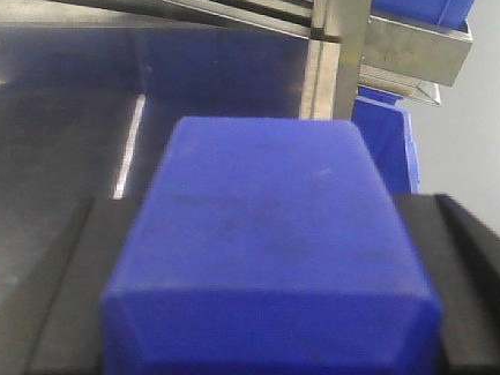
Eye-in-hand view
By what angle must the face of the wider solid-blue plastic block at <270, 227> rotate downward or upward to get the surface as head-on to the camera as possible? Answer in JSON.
{"turn": "down", "degrees": 54}
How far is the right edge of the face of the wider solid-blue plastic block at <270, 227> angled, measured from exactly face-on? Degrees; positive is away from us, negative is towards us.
0
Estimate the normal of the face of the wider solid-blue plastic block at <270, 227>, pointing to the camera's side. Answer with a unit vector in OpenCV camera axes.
[-0.02, -0.84, -0.54]
